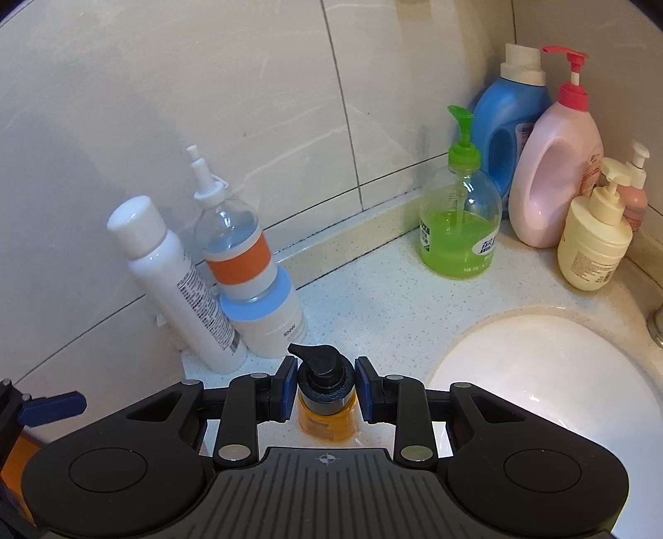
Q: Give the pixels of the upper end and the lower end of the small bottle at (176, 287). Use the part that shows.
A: (124, 202) and (236, 368)
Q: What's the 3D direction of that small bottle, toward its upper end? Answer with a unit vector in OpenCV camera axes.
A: [-0.17, -0.73, -0.66]
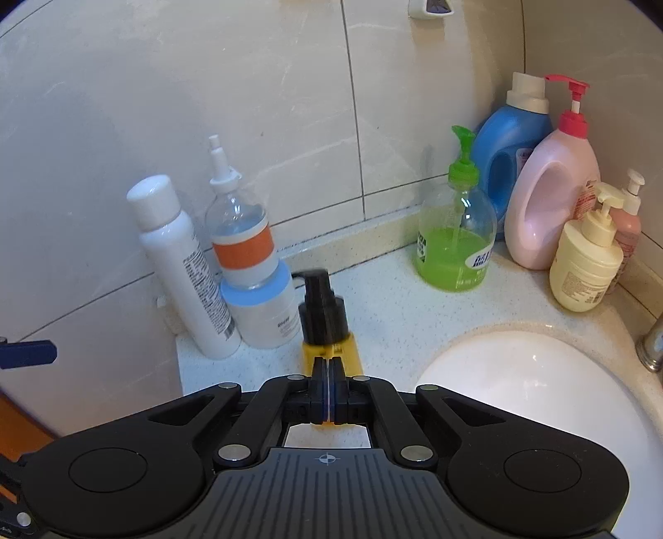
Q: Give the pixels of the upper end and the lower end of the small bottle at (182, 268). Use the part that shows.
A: (147, 177) and (226, 356)
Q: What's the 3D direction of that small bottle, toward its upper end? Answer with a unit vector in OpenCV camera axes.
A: [-0.09, -0.79, -0.60]
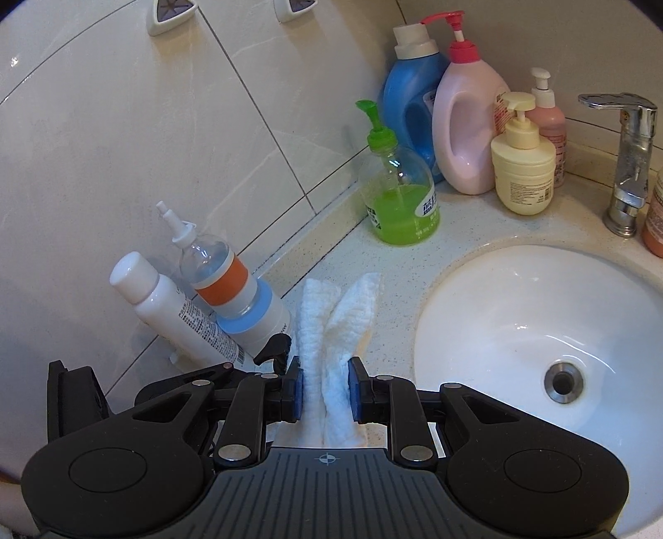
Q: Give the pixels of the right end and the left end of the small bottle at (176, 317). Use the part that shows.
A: (239, 368) and (117, 263)
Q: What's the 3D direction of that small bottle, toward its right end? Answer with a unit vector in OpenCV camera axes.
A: [0.39, 0.66, 0.64]
